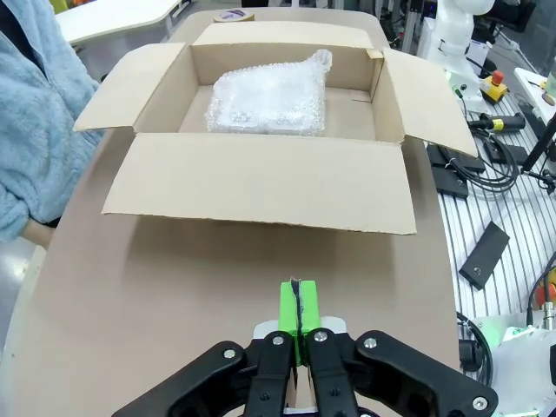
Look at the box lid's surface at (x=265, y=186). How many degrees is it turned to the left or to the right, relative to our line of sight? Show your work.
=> Normal (right, down, forward): (-0.03, -0.57, -0.82)
Result: 4° to the left
